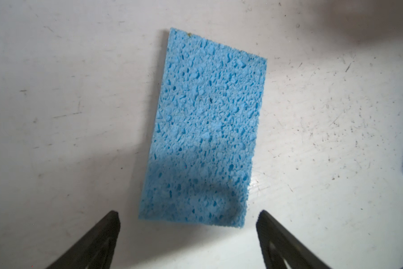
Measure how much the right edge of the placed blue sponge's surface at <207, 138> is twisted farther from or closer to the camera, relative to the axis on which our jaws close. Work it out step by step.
Normal (right, down, forward): [0.28, 0.02, -0.96]
Line between the fingertips: [0.99, 0.00, 0.11]
Result: Farther from the camera by 10°
